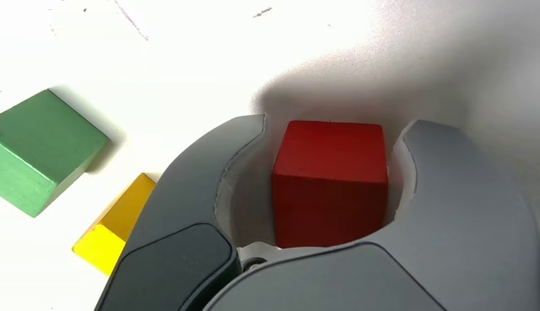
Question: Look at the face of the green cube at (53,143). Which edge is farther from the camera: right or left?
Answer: right

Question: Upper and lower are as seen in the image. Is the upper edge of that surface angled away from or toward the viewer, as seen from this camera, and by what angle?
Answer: away by 31 degrees

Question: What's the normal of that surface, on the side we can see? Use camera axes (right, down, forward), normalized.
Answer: (0.67, -0.48, -0.56)

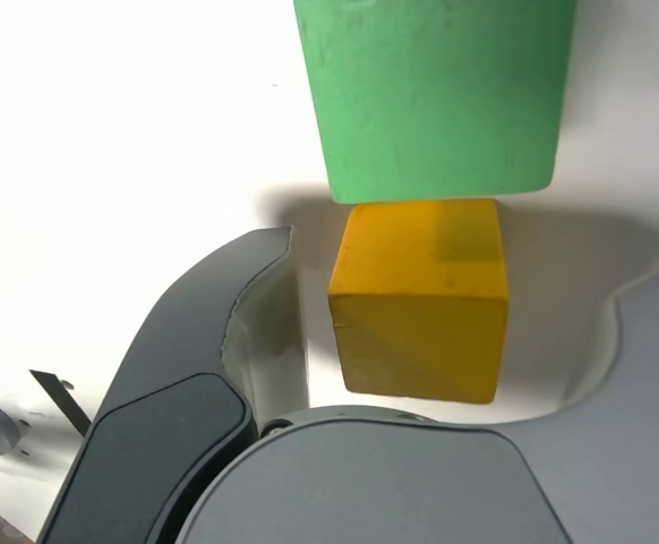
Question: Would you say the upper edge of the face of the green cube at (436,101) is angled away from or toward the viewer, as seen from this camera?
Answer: toward

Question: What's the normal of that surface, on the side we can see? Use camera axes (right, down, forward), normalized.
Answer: (-0.18, 0.64, -0.75)

